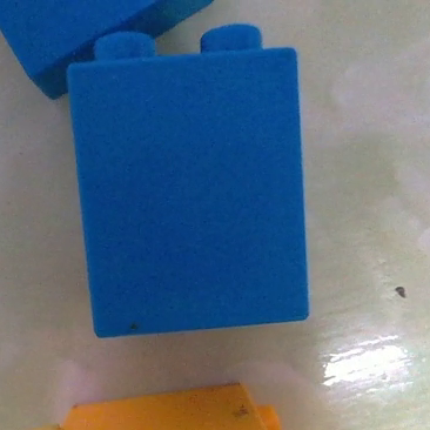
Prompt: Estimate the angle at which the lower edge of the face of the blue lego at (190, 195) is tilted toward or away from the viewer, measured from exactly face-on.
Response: 3 degrees toward

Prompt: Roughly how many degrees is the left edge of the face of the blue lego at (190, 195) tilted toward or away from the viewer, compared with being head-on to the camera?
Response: 3 degrees toward

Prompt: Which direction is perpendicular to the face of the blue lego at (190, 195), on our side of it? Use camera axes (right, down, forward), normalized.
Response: x=0.10, y=-0.01, z=-1.00

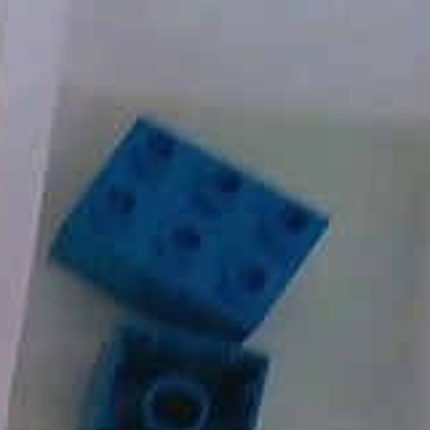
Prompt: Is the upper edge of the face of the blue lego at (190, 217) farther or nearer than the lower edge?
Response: farther

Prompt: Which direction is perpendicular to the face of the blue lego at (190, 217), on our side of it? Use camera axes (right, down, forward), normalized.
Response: x=0.30, y=-0.44, z=-0.85

